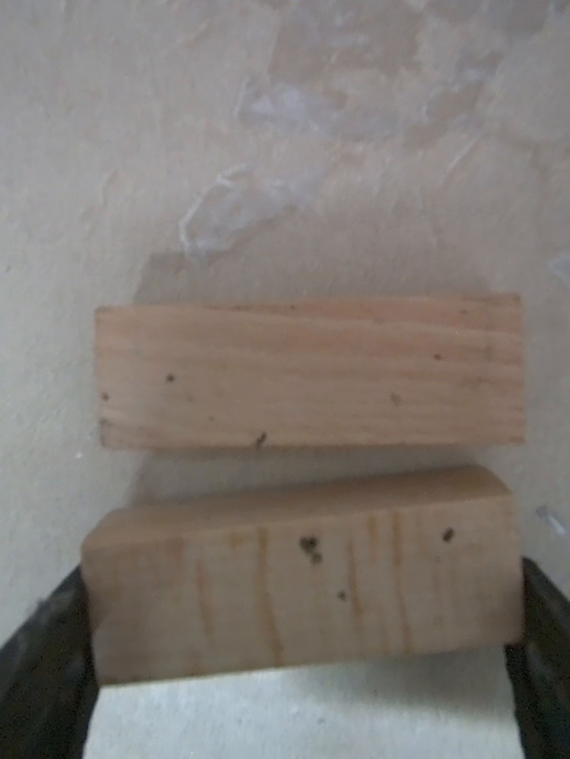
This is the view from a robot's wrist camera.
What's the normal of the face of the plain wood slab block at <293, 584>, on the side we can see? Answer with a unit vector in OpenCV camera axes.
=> [-0.04, 0.11, -0.99]
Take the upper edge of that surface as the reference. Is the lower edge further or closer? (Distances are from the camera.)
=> further
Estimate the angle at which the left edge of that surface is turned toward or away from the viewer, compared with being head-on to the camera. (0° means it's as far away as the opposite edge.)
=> away from the viewer by 2°
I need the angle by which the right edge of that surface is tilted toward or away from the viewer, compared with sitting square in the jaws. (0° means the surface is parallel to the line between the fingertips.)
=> toward the viewer by 1°
